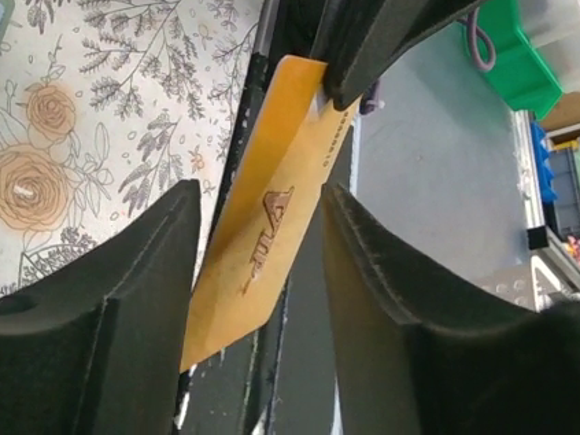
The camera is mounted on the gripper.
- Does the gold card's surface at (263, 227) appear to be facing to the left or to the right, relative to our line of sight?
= Right.
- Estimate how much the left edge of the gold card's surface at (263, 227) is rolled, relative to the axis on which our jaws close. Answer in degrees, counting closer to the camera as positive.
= 50
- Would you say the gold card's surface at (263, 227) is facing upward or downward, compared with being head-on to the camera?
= Down.
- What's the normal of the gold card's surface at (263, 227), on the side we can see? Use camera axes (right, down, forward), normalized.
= x=0.78, y=0.47, z=-0.41
